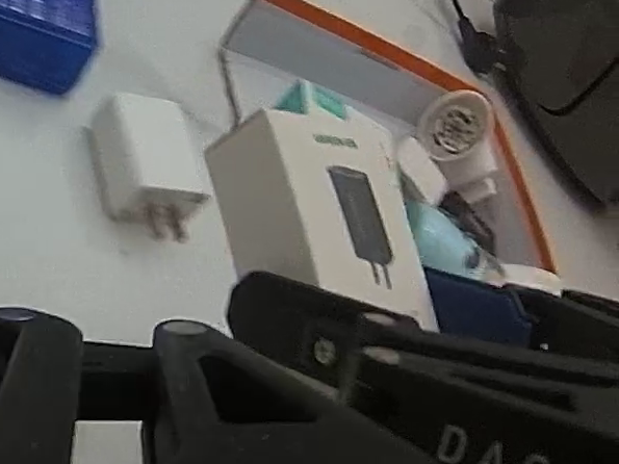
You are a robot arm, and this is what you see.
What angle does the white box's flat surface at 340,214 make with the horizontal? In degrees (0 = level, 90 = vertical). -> 9 degrees
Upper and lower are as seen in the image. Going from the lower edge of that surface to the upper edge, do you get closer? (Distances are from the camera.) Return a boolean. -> False
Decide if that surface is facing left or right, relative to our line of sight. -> Right
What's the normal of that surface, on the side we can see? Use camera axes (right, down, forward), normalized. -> x=0.74, y=-0.38, z=-0.56
